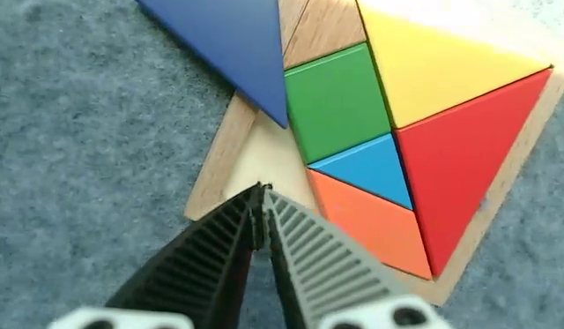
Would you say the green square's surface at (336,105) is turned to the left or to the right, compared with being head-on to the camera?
right
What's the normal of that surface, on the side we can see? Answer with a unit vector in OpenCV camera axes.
(0.15, 0.26, -0.95)
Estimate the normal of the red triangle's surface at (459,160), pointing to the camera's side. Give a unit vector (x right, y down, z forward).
(0.18, 0.27, -0.95)
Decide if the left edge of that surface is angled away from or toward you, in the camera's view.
toward
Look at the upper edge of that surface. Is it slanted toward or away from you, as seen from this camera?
toward
